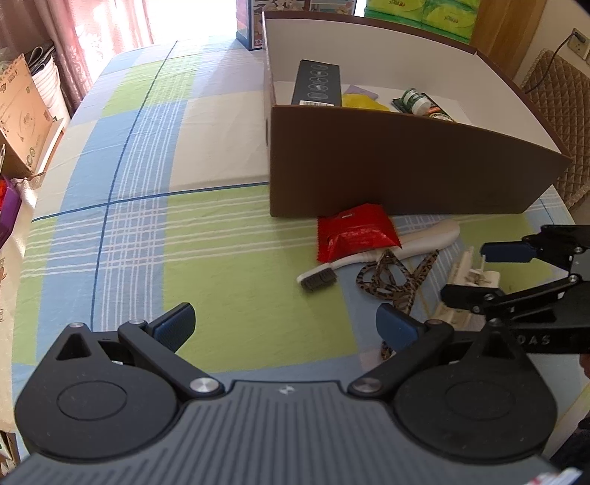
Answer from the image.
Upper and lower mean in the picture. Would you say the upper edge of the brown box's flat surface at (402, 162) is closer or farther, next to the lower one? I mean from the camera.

Closer.

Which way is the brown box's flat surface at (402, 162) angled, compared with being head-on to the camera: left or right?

Right.

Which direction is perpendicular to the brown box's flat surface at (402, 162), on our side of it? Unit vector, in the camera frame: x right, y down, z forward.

(0.08, 0.89, -0.46)

